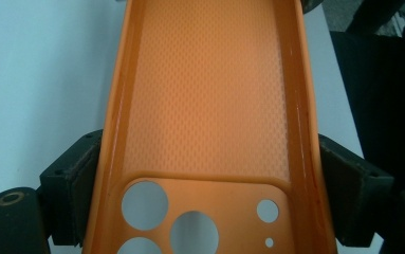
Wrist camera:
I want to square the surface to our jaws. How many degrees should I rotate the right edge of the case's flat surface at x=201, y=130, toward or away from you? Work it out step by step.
Normal (right, down, forward): [0.06, -0.33, -0.94]
Line between the fingertips: [1.00, 0.00, 0.09]
Result: turn it 1 degree away from me

